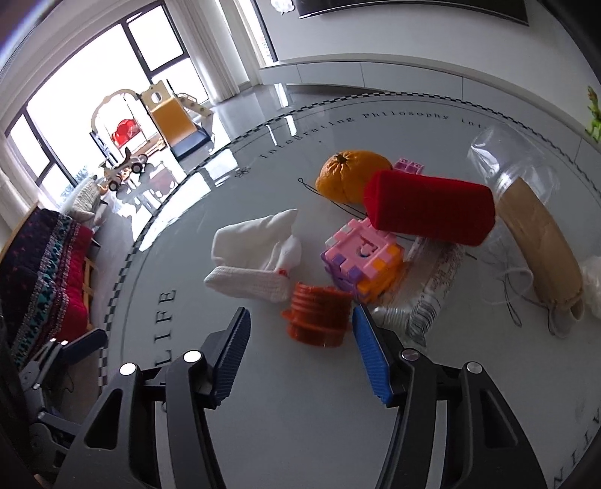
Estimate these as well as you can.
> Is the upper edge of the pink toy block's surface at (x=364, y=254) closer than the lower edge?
No
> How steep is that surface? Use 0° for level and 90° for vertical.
2 deg
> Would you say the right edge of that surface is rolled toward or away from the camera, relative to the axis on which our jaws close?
Toward
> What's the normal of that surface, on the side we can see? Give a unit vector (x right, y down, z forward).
[-0.28, -0.59, -0.76]
